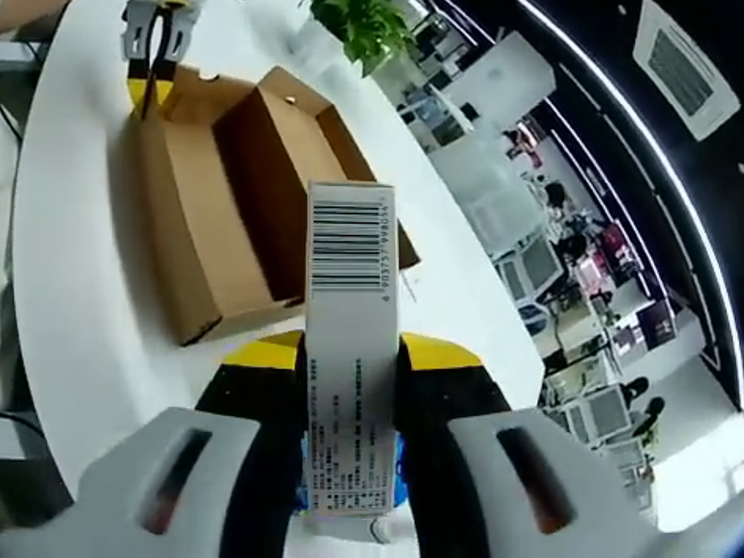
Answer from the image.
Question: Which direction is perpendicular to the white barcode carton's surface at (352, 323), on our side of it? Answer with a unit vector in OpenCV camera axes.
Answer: [0.15, -0.07, -0.99]

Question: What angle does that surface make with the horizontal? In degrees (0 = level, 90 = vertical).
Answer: 47 deg

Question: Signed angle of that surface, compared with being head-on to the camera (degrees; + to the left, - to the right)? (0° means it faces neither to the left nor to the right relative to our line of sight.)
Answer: -6

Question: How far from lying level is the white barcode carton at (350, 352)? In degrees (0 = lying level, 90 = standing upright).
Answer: 23 deg

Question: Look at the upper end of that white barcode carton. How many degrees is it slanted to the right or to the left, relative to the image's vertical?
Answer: 0 deg

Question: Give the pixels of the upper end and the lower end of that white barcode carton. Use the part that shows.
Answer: (349, 183) and (348, 515)

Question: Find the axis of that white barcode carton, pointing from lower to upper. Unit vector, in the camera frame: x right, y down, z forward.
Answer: [-0.02, -1.00, 0.06]

